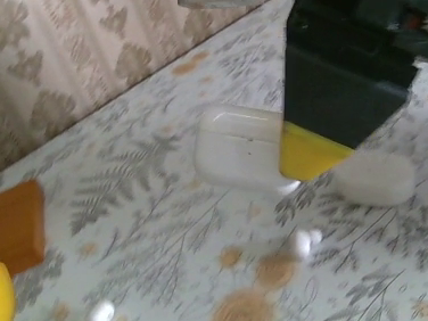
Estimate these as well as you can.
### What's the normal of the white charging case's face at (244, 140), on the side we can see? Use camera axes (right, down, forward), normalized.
(-0.24, 0.50, -0.83)

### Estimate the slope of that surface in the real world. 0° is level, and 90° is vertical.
81 degrees.

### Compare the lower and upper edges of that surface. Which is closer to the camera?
The upper edge.

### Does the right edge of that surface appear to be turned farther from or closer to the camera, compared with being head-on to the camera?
Closer to the camera.

